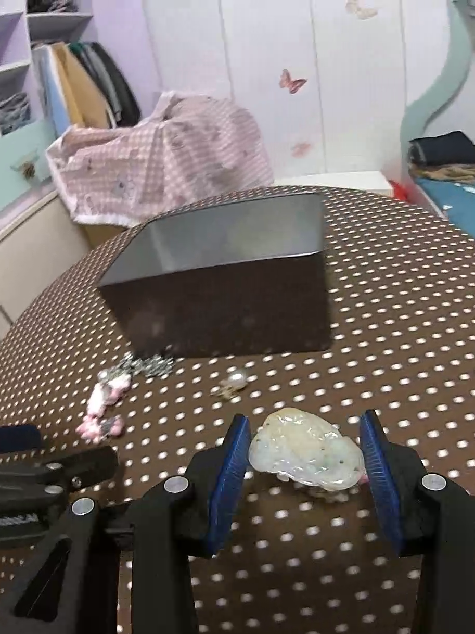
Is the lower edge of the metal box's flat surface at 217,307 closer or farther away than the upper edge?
Farther away
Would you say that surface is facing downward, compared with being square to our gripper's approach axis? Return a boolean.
True
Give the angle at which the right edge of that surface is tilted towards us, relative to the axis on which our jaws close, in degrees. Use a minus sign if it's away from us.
2
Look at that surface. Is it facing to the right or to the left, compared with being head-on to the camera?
To the left
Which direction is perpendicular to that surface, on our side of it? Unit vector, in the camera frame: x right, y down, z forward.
(-0.18, 0.66, -0.72)
